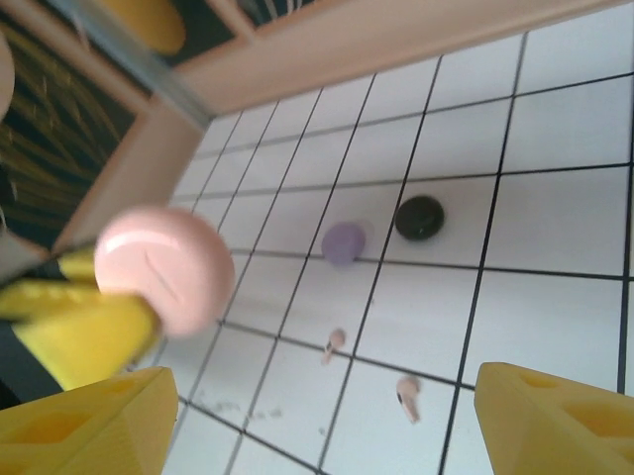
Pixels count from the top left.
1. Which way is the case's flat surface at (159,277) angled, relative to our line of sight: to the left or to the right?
Left.
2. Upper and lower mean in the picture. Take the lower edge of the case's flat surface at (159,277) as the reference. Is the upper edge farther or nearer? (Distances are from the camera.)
Nearer.
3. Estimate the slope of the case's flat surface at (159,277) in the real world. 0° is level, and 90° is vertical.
55 degrees.
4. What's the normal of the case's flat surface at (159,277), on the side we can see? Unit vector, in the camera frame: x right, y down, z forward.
[-0.18, 0.31, -0.93]
